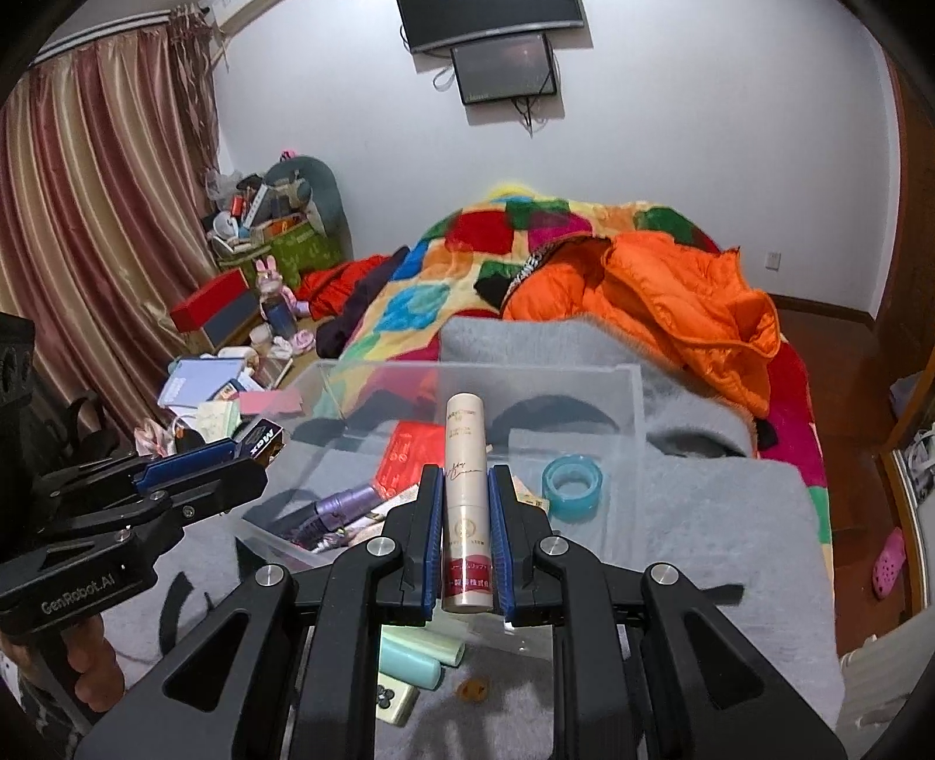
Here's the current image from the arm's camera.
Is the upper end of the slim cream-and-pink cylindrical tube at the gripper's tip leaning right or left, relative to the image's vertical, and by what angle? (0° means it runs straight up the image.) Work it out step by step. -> Ends: upper (464, 393); lower (470, 613)
Result: 2 degrees left.
